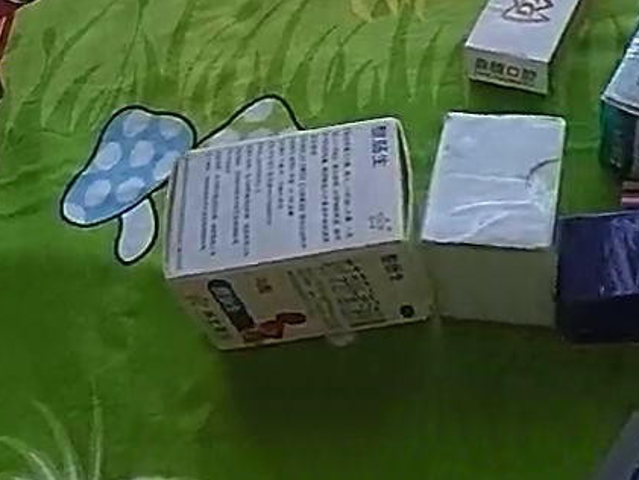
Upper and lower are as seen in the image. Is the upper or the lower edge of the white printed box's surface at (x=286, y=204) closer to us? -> The lower edge
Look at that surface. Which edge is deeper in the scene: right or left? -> The left edge
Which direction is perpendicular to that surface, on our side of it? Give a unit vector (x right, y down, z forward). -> x=-0.27, y=-0.52, z=-0.81
